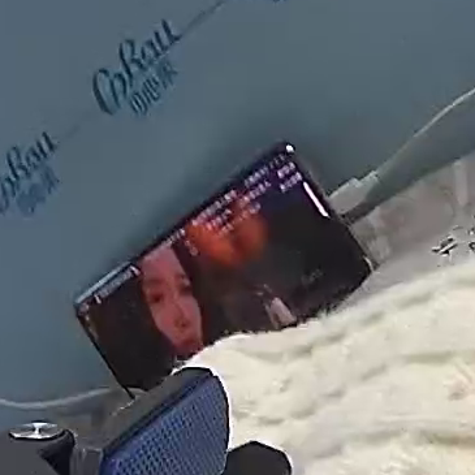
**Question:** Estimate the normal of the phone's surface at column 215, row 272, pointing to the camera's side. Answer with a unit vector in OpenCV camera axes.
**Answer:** [-0.48, 0.20, -0.85]

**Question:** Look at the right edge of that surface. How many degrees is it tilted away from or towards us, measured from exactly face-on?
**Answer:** Towards us by 31°.

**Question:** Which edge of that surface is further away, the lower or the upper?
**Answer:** The lower edge.

